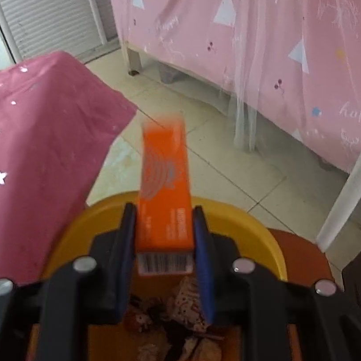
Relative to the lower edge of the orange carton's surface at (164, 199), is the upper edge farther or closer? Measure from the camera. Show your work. Normal (right, down, forward): [-0.01, -0.54, -0.84]
Result: farther
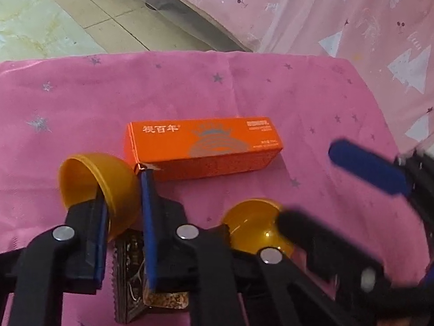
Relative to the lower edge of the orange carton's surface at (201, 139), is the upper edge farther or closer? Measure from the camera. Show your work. Normal (right, down, forward): [0.42, -0.44, -0.80]
Result: farther
